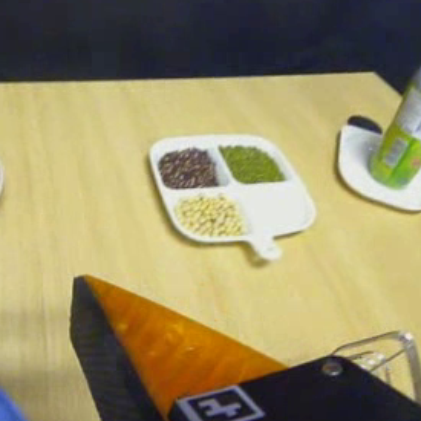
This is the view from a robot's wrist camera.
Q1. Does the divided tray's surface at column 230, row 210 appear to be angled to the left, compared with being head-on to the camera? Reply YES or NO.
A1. NO

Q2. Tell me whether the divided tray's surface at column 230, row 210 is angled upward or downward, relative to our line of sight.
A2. upward

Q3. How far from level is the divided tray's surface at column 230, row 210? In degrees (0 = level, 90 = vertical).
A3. 2 degrees

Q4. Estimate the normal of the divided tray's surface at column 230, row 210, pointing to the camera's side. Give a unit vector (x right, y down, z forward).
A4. x=0.23, y=-0.66, z=-0.71

